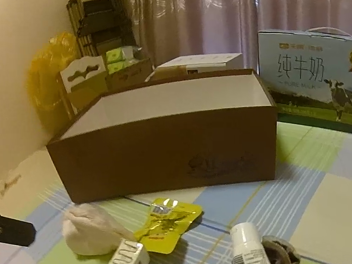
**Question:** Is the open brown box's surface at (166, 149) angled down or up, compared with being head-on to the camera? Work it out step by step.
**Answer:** Normal (right, down, forward): x=-0.12, y=0.42, z=-0.90
Result: down

